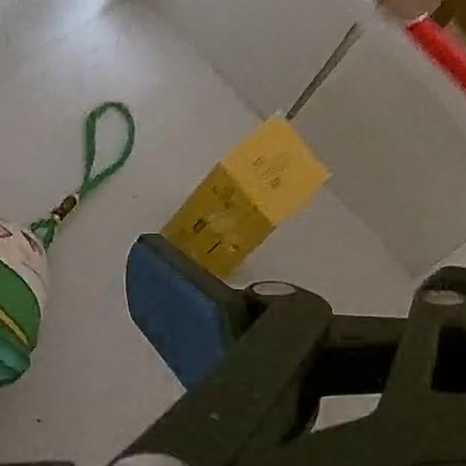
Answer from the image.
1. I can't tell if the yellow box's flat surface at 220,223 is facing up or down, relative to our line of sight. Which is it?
down
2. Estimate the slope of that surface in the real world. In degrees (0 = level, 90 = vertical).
89 deg
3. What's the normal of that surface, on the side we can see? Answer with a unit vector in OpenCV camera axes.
[-0.60, 0.54, -0.59]
